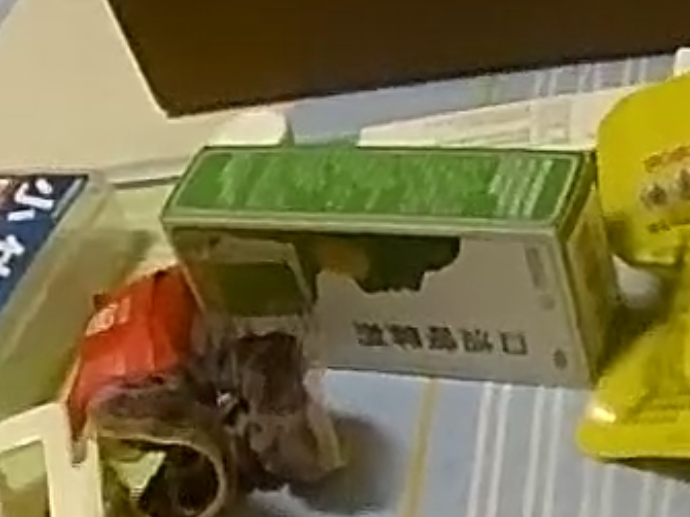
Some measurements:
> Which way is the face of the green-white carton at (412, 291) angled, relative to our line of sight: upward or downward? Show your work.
Normal (right, down, forward): x=-0.36, y=0.67, z=-0.66
Result: Down.
